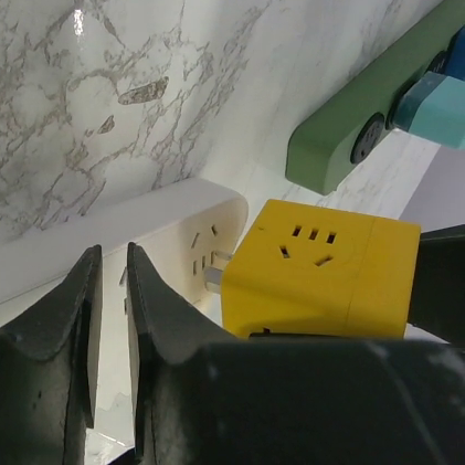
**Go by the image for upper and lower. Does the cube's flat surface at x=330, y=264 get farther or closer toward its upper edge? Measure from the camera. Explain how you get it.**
Normal (right, down, forward): (-0.01, -0.80, -0.60)
Result: farther

